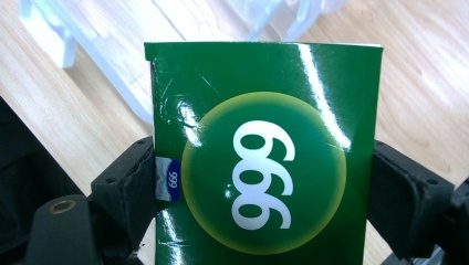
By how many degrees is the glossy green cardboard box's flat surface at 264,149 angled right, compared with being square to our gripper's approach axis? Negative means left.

-3

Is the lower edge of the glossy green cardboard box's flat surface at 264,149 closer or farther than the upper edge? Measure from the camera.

Farther.

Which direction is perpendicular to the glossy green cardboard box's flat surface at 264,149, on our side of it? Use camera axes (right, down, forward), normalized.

[-0.04, 0.12, -0.99]

